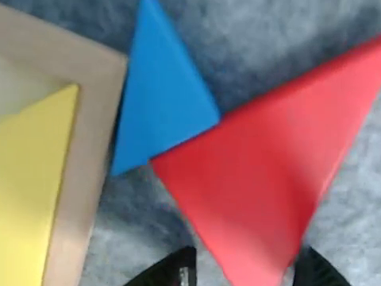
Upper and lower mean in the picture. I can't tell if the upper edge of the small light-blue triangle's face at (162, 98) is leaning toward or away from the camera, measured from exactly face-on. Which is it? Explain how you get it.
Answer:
Normal (right, down, forward): [-0.19, 0.39, -0.90]
Result: Toward the camera.
